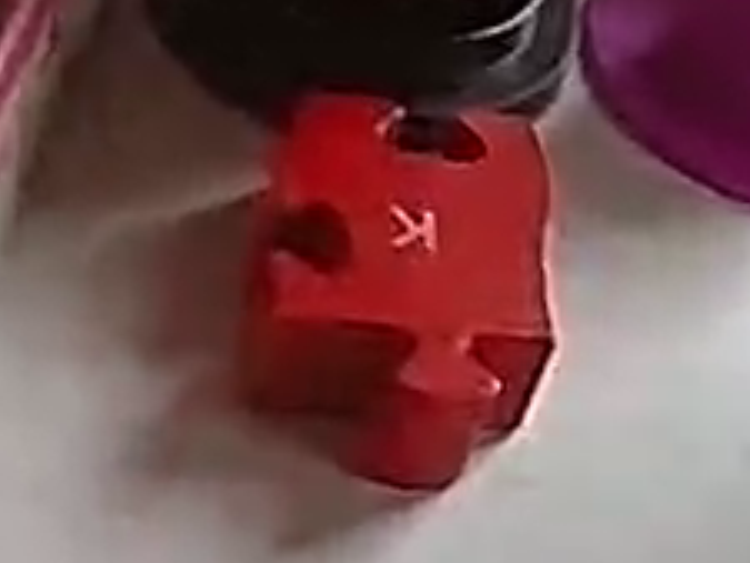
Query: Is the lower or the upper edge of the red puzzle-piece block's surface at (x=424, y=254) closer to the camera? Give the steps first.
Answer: Normal (right, down, forward): (0.25, -0.65, -0.71)
Result: The lower edge
